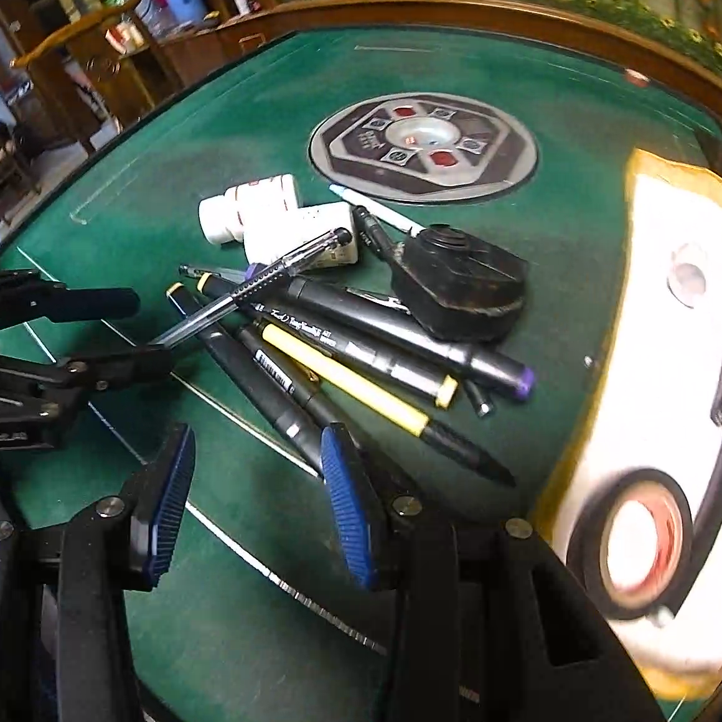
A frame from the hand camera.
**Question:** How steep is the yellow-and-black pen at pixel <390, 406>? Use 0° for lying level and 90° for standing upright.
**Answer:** 5 degrees

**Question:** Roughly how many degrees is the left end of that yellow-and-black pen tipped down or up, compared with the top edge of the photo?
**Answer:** Up by 32 degrees

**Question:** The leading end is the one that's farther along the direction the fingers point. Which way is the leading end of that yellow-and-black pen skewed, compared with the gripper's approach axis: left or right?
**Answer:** Left

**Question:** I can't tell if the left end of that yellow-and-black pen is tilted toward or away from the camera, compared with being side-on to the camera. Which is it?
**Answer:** Away

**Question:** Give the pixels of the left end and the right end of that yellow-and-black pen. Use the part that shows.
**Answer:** <263, 328> and <515, 484>

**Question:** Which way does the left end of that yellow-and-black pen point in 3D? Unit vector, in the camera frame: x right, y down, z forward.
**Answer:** [-0.84, -0.48, 0.26]

